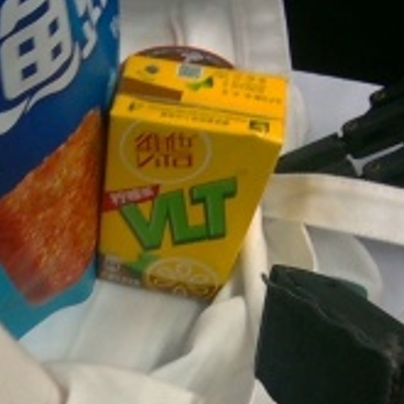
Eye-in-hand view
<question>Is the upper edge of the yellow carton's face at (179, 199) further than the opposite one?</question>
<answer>no</answer>
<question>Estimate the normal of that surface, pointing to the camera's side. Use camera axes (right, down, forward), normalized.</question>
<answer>(-0.10, 0.67, -0.73)</answer>
